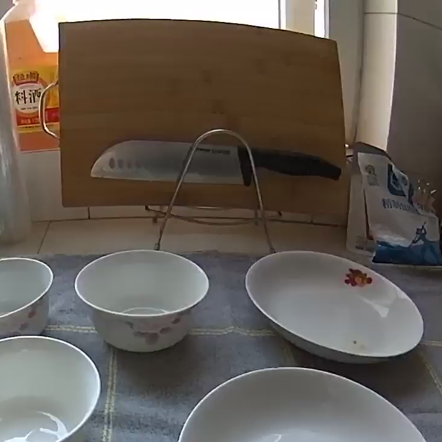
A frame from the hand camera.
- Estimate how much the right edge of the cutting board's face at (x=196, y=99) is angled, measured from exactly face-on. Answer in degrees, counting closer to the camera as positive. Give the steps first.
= Normal (right, down, forward): (0.17, -0.02, -0.98)
Result: -7
